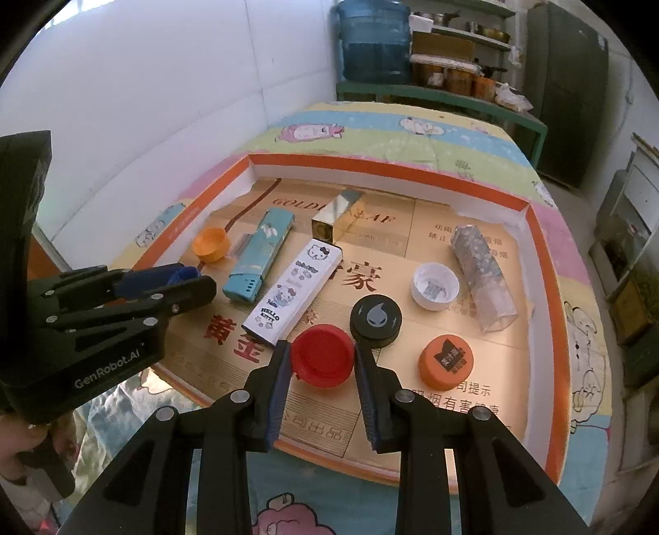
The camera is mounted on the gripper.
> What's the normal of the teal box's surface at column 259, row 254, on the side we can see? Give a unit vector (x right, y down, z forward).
(0.09, -0.55, -0.83)
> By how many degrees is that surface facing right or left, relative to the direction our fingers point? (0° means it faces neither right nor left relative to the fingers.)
Right by 6 degrees
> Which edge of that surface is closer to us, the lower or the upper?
Lower
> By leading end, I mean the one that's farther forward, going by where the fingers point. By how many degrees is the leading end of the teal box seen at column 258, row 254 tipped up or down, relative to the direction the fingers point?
Up by 44 degrees
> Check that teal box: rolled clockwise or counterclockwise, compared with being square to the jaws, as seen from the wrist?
Clockwise
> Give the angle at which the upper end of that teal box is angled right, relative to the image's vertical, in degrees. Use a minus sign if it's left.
27
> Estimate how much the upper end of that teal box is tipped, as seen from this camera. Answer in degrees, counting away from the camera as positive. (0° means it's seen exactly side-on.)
31
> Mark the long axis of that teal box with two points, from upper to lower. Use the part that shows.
column 283, row 208 and column 235, row 302
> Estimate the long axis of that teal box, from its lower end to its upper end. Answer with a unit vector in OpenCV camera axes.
(0.26, -0.80, 0.55)
